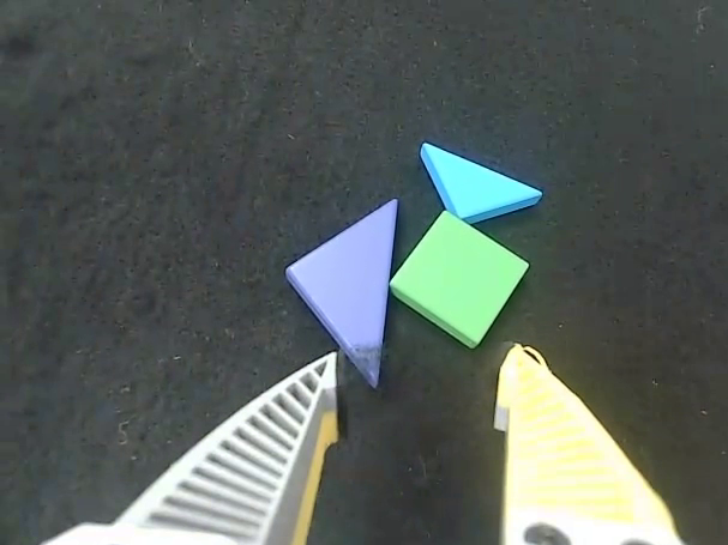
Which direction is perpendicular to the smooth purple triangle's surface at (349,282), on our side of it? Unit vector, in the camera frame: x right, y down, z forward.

[0.08, -0.36, -0.93]

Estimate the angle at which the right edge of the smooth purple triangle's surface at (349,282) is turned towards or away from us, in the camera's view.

3 deg away from us

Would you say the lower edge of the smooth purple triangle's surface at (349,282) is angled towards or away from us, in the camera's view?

towards us

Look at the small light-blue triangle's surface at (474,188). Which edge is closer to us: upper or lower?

the lower edge

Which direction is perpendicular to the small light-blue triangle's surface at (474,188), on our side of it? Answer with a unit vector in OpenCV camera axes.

[0.05, -0.38, -0.92]

